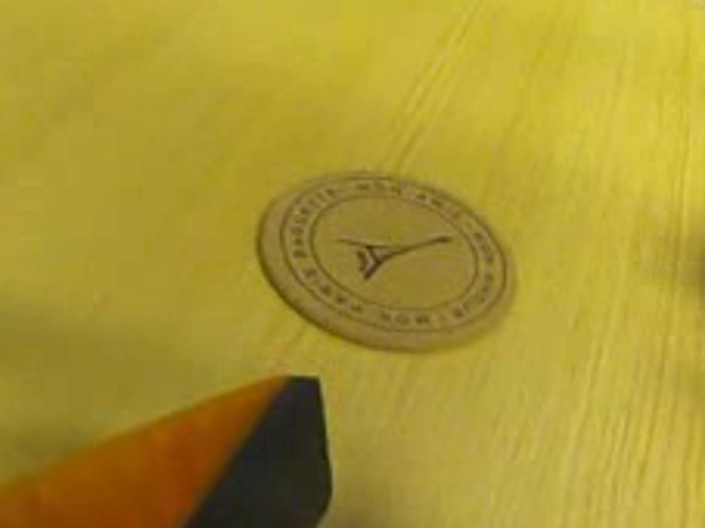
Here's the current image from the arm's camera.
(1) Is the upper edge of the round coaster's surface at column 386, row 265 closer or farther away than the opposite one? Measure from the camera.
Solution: farther away
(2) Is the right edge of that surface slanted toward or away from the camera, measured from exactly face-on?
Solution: away from the camera
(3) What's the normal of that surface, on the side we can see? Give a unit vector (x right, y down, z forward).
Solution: [0.20, -0.63, -0.75]
